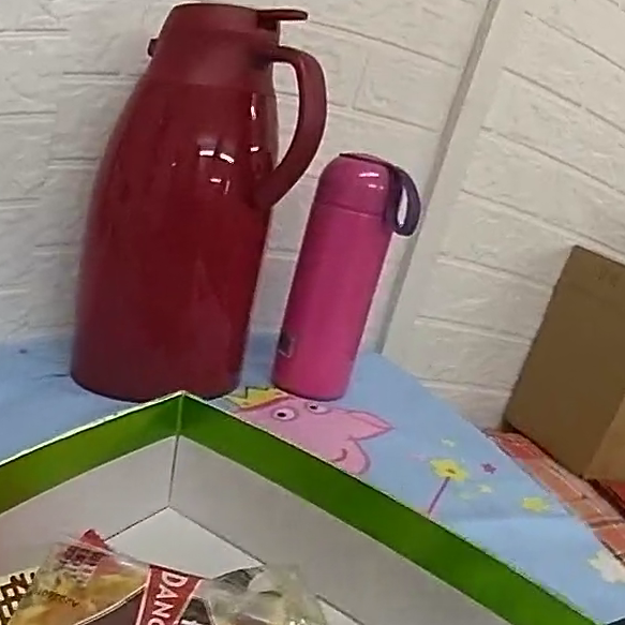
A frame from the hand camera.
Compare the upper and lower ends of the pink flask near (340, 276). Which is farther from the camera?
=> The lower end
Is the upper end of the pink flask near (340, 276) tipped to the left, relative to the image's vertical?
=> No
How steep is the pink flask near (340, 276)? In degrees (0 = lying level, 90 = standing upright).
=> 88 deg
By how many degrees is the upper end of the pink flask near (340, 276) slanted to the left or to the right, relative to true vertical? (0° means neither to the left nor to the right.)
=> To the right by 2 deg
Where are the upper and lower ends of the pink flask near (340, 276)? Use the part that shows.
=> (379, 158) and (303, 396)
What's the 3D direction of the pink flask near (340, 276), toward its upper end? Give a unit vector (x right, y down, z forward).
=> (0.26, -0.93, -0.28)
